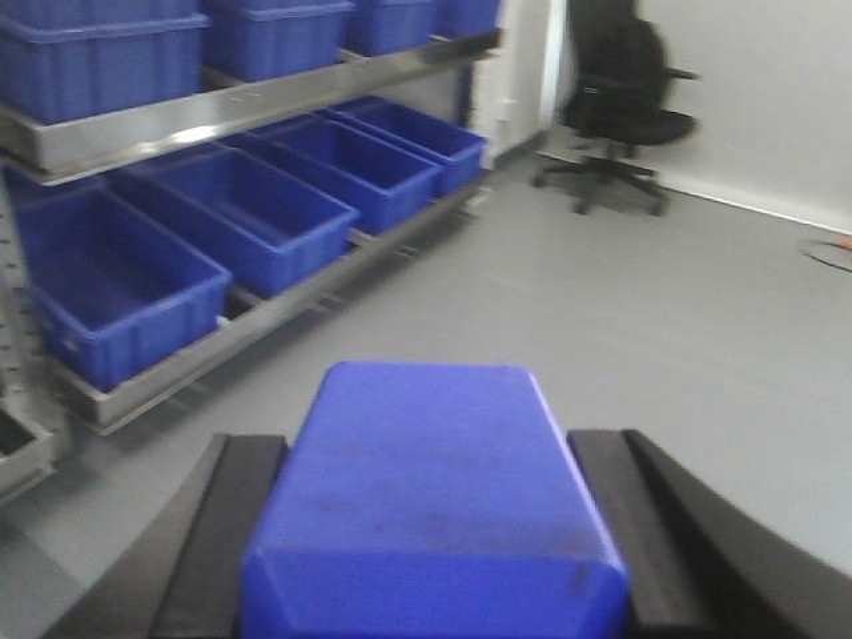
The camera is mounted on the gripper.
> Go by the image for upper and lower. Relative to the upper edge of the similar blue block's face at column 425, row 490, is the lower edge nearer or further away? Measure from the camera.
Nearer.
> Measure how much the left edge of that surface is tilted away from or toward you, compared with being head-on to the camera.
0 degrees.
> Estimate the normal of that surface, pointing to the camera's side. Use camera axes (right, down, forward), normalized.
[0.00, -0.93, -0.36]
